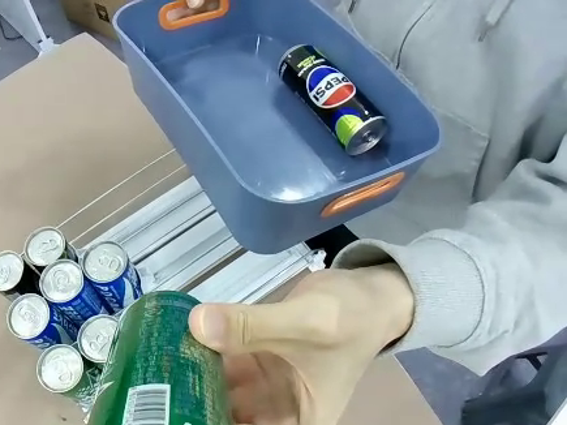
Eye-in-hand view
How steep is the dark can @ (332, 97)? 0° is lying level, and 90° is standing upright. 0 degrees
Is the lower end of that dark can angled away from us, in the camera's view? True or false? False
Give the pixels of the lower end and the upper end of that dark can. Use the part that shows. (374, 146) and (287, 51)
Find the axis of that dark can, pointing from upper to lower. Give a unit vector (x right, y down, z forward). [0.53, 0.77, -0.35]
